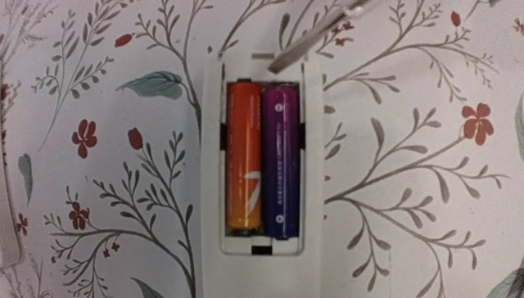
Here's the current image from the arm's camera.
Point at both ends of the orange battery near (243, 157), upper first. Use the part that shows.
(244, 80) and (243, 234)
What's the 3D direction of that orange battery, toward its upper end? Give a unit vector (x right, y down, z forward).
x=0.01, y=-0.99, z=0.12
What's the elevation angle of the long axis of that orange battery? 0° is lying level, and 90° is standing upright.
1 deg
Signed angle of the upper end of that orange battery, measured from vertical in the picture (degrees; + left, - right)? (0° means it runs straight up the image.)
-1
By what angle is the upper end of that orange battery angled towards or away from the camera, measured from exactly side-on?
5 deg away
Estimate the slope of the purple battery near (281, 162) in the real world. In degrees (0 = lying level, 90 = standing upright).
1 deg
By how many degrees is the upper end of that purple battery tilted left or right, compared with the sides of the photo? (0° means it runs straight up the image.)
1 deg left
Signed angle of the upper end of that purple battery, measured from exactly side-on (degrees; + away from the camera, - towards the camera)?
4
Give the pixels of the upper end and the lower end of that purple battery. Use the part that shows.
(280, 85) and (281, 239)
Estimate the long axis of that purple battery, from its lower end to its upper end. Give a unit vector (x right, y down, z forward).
x=-0.01, y=-0.99, z=0.11
